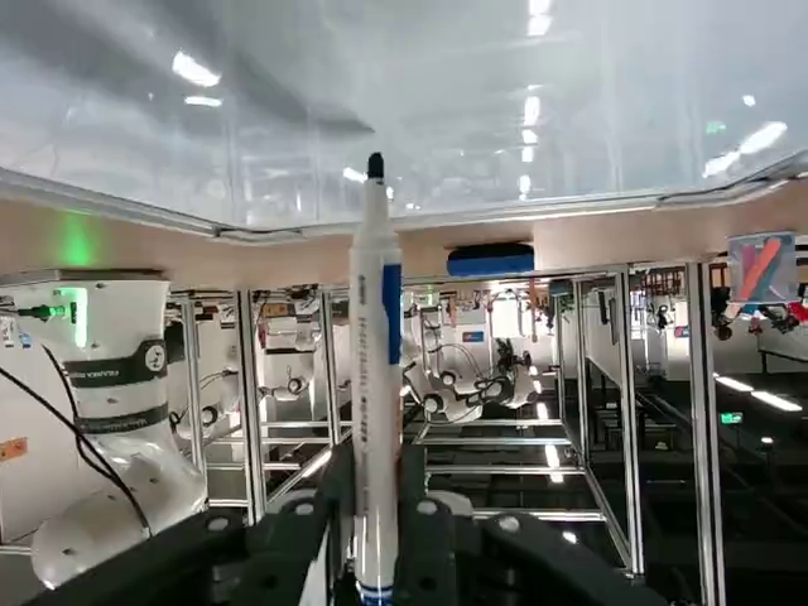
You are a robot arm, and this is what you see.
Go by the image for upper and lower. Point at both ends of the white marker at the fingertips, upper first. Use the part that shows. (376, 153) and (376, 605)
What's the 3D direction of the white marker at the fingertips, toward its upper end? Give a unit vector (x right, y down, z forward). (0.01, -1.00, -0.09)
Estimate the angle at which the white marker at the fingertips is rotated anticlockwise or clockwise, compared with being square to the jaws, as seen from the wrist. clockwise by 1 degree
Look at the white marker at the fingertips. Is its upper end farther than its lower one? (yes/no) no
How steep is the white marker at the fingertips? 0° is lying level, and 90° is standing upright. 83 degrees
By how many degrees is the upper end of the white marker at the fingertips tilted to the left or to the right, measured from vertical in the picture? 0 degrees
